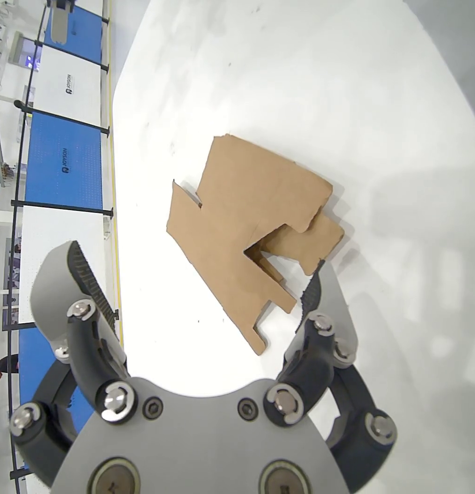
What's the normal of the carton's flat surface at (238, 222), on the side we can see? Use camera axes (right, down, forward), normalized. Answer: (-0.73, 0.03, -0.69)
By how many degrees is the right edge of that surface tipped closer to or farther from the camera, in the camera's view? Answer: closer by 47 deg
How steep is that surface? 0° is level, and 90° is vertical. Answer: 4 deg
